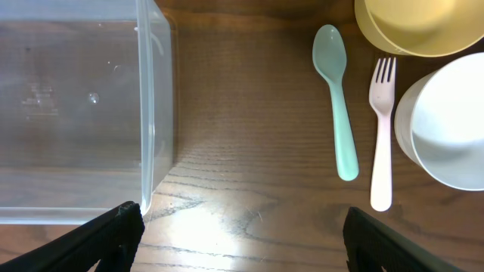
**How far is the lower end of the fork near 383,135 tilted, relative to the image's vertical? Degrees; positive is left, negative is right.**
1

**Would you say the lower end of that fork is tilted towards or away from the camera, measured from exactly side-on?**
Away

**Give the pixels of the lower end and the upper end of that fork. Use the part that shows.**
382,211 and 383,58

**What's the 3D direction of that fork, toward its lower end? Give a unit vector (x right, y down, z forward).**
x=0.06, y=0.99, z=0.12

